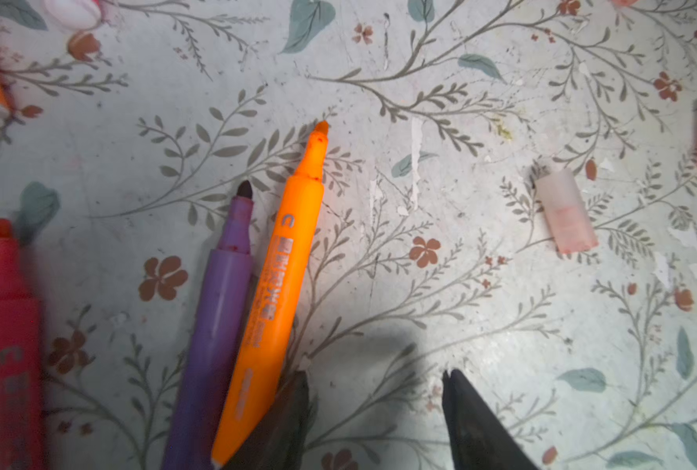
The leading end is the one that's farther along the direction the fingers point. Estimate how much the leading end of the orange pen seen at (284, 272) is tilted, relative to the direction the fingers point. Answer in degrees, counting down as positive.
-49
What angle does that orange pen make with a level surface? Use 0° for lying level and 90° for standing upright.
4 deg.
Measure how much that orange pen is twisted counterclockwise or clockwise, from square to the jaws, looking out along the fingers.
Clockwise by 15 deg.
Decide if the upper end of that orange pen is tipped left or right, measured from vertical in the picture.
Right.
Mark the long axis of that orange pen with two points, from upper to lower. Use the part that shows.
(323, 120) and (234, 465)
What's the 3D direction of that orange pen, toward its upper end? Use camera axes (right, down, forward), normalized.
x=0.21, y=-0.95, z=0.22
